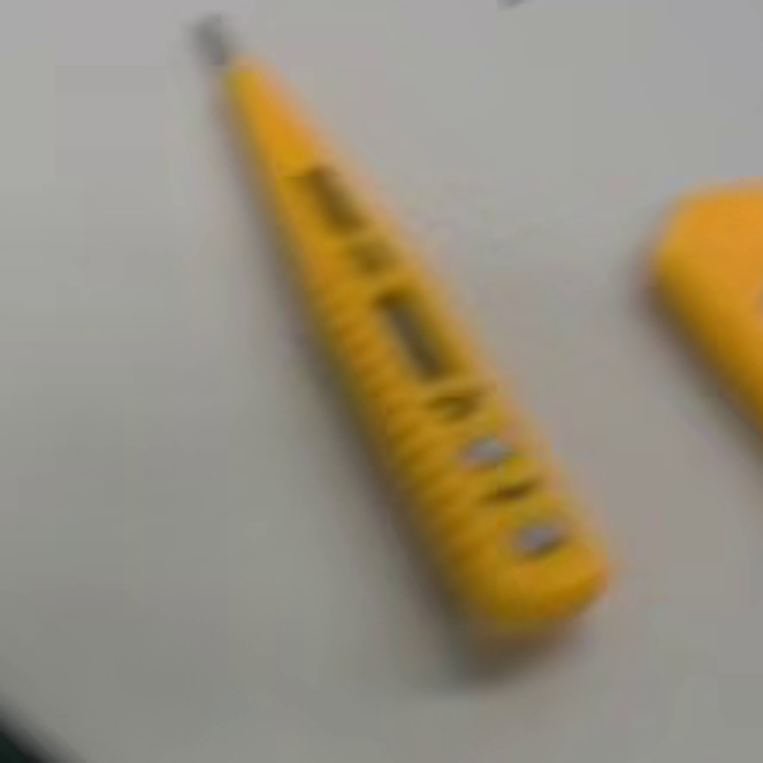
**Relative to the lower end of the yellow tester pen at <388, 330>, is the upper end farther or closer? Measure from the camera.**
farther

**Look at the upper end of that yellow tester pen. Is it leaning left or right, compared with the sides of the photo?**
left

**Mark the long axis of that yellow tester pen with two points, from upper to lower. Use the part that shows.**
<210, 23> and <556, 624>

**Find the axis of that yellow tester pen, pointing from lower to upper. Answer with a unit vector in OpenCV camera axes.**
[-0.36, -0.65, 0.67]

